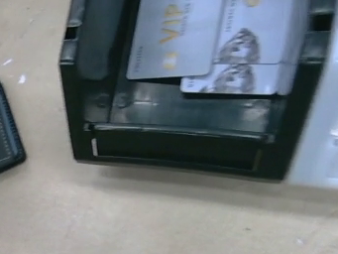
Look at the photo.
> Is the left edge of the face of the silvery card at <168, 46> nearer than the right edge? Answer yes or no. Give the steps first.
Normal (right, down, forward): (-0.17, -0.34, -0.92)
Result: no
